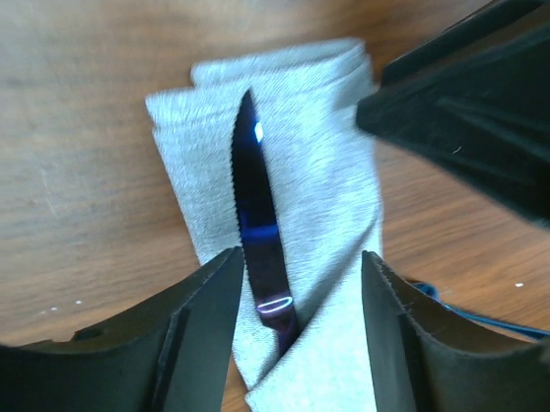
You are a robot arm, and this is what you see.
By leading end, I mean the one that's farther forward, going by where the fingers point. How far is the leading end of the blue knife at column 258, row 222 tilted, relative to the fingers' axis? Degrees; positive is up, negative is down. 67
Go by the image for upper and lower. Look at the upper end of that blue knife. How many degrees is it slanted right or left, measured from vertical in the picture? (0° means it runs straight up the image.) Left by 10°.
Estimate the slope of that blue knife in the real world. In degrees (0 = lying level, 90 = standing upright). 1°.
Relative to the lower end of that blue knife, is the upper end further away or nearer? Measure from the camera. Nearer.
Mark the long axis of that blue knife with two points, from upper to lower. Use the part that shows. column 237, row 92 and column 281, row 354
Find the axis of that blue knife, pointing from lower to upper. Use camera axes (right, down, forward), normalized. (-0.13, -0.89, -0.44)
